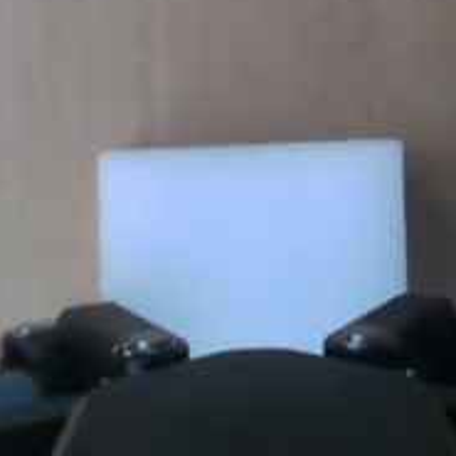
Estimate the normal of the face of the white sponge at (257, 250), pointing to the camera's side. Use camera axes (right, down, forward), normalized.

(-0.07, -0.06, -1.00)

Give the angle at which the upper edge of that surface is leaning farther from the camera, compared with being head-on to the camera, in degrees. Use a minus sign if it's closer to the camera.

2

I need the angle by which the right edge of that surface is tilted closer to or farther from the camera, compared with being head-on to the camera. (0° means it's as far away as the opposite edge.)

3° closer to the camera

